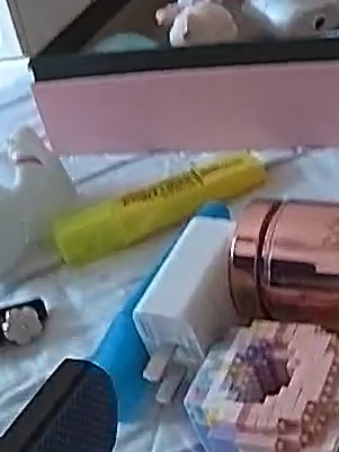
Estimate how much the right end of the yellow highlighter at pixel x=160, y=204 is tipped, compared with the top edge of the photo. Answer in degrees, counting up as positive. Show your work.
Ends: right x=266, y=160; left x=56, y=249
Result: 23
